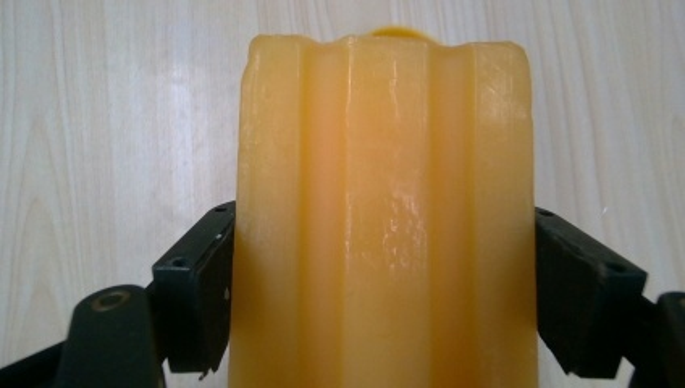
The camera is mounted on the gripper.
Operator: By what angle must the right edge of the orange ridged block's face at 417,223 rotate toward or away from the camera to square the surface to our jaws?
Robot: Turn it toward the camera by 4°.
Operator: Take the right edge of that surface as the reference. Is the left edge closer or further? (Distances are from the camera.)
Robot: Closer.
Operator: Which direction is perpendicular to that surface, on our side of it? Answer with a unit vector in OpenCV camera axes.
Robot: [0.08, -0.06, -0.99]
